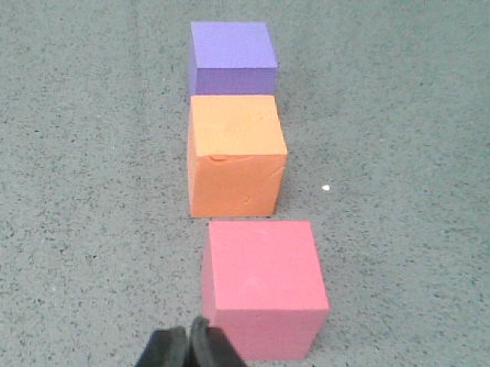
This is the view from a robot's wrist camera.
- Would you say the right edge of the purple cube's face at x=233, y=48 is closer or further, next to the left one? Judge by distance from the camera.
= Further
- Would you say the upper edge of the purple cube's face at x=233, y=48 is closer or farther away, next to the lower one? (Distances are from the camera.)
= Farther away
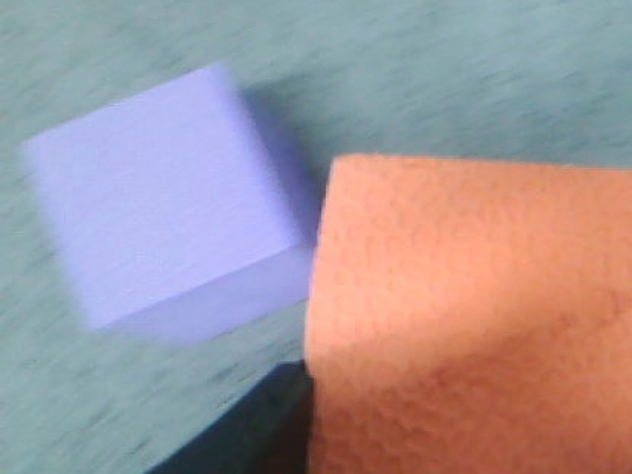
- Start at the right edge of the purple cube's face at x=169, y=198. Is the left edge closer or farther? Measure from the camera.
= Farther
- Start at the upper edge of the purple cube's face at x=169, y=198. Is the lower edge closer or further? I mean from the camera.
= Closer
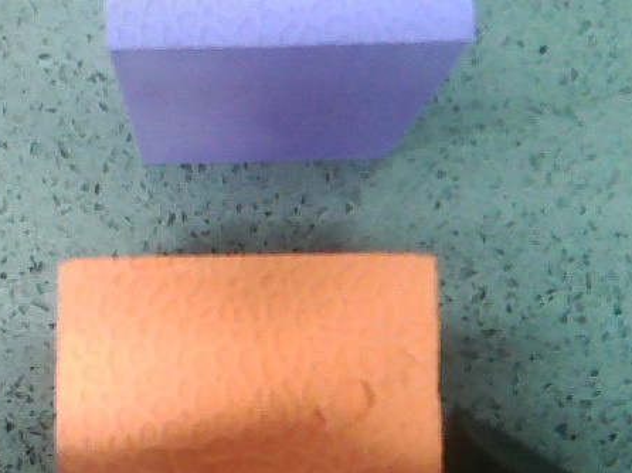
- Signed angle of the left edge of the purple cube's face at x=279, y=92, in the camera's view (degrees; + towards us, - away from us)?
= 6
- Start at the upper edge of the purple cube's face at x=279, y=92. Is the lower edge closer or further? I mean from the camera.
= Further
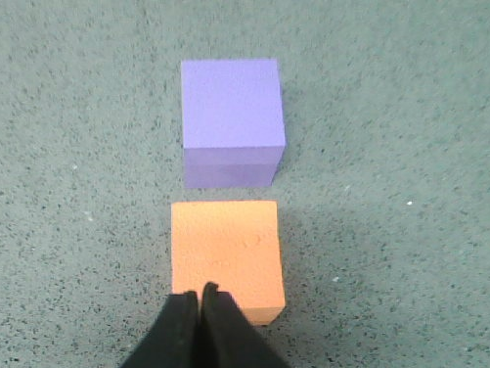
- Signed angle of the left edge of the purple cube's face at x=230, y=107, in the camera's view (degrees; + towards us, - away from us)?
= 4
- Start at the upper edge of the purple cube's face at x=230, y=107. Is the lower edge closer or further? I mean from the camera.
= Closer
